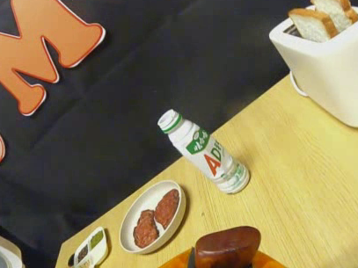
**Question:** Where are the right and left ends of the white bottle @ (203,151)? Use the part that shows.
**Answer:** (243,187) and (163,114)

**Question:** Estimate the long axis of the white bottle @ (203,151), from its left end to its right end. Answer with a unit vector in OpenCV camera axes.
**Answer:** x=0.67, y=0.69, z=0.27

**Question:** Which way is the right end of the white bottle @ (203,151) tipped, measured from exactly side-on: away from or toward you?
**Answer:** Away

